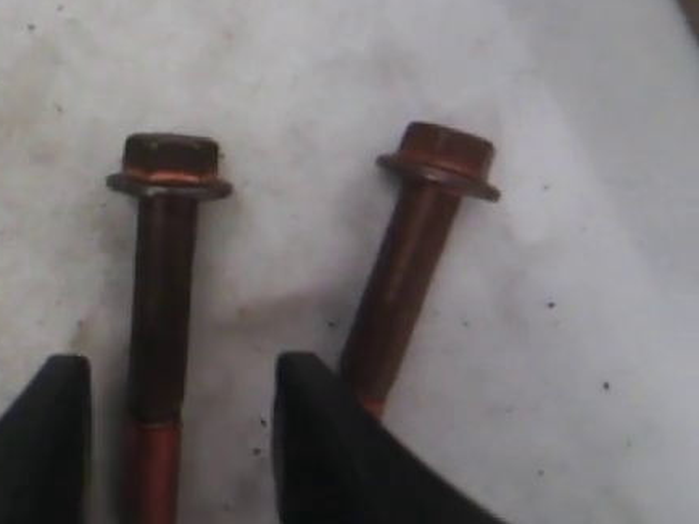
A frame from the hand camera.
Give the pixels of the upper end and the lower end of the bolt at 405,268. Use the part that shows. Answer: 455,130 and 355,406
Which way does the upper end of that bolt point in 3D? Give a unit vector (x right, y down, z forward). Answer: (0.33, -0.93, -0.14)
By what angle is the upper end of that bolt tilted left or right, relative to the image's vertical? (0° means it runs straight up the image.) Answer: right by 20°
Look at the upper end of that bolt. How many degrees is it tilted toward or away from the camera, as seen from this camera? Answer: toward by 7°
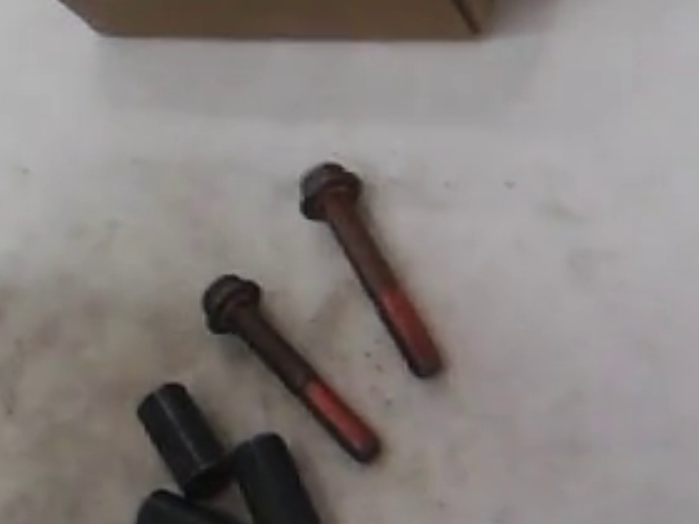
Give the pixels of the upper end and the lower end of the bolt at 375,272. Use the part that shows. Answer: 316,167 and 434,376
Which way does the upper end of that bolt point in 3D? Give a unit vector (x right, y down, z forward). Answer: (-0.43, -0.77, 0.47)
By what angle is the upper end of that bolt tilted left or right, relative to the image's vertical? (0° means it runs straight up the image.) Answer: left by 29°
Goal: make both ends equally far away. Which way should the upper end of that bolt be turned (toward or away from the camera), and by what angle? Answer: turn it toward the camera by 28°
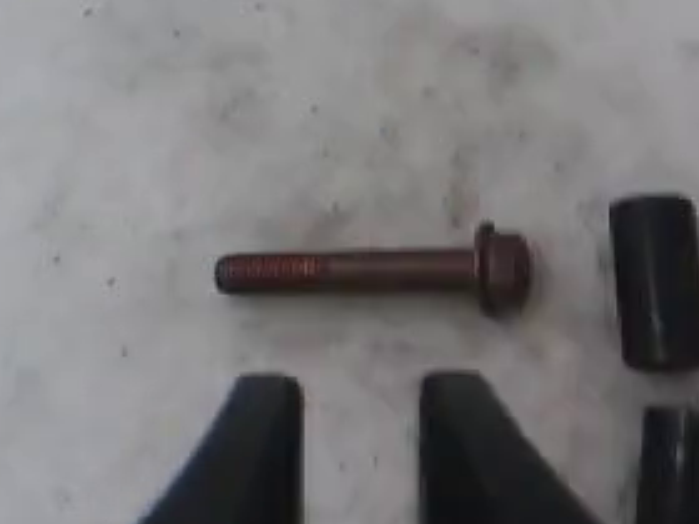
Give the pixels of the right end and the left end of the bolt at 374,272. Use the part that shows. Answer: 533,266 and 215,278
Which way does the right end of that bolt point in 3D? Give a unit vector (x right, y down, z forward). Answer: (0.95, -0.04, -0.31)
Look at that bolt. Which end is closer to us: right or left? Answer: right
